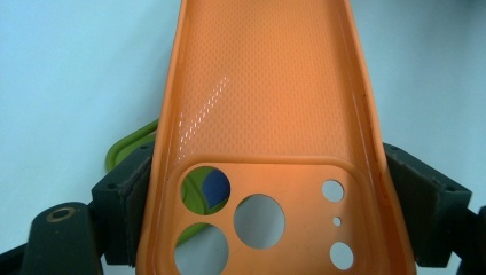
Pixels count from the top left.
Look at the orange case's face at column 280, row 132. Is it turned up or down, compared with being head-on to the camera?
up
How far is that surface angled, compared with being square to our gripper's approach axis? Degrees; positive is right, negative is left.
3
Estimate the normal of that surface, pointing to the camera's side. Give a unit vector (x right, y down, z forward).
[0.04, -0.42, -0.91]
